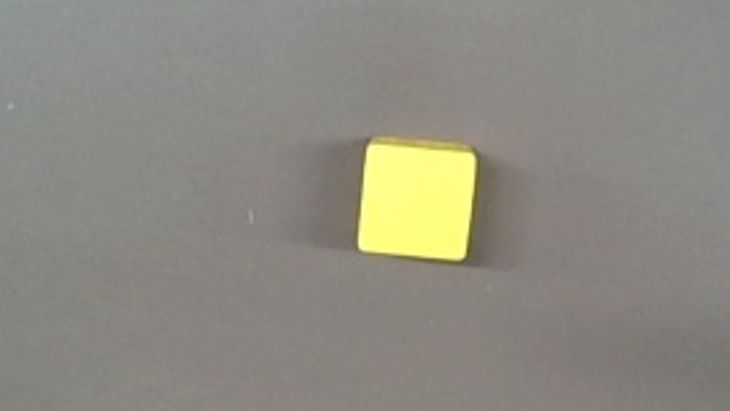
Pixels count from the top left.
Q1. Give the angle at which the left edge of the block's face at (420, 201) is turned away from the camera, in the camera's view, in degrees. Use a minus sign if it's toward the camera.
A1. 0

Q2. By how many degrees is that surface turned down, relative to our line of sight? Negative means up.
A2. 7

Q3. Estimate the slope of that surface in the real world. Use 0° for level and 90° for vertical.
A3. 1°

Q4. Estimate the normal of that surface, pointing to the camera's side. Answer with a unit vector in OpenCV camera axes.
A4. [-0.06, 0.12, -0.99]

